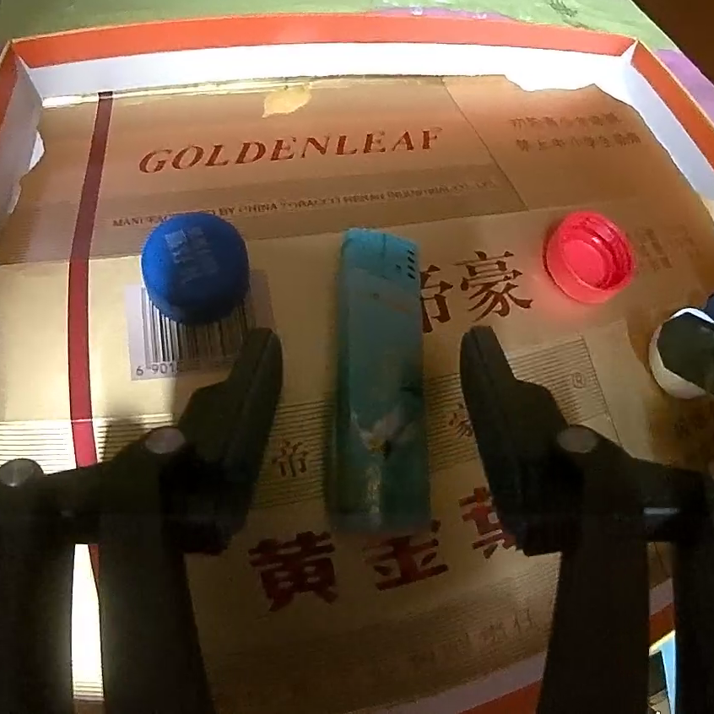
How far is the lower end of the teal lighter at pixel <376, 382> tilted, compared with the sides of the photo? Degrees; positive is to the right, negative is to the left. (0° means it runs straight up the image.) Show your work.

Ends: lower <377, 535>; upper <375, 228>
Result: 0

